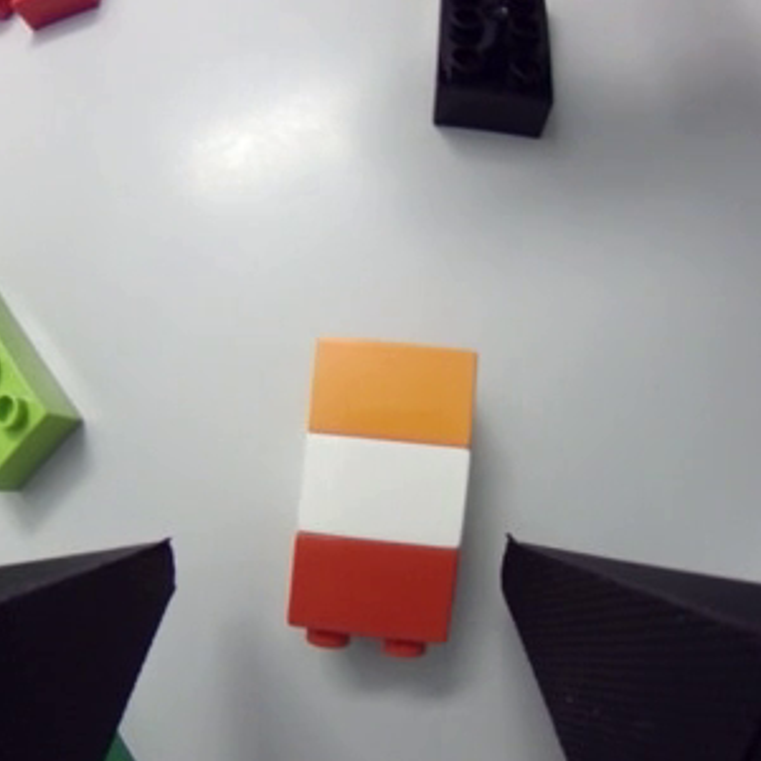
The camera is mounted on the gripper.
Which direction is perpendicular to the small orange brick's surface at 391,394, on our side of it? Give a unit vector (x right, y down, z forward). (-0.03, -0.15, -0.99)
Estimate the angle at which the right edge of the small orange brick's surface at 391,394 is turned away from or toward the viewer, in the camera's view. 0°
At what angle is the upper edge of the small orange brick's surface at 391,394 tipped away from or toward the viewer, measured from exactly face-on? away by 7°
